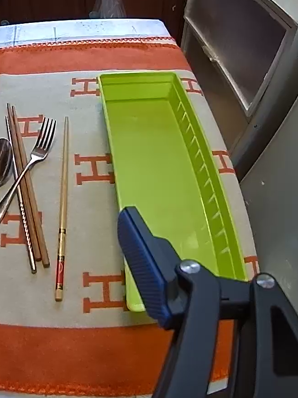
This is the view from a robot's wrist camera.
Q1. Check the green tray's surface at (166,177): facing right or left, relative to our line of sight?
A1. Right

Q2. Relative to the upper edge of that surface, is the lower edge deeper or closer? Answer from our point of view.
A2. Closer

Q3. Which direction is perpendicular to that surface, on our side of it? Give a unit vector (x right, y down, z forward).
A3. (0.18, -0.44, -0.88)

